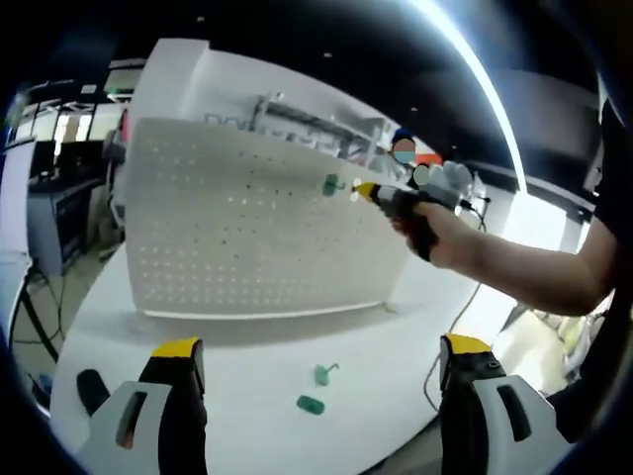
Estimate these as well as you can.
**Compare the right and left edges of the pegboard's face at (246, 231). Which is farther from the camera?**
Right

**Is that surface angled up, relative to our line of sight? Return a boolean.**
False

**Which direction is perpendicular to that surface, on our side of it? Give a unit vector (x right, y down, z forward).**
x=0.45, y=0.37, z=-0.81

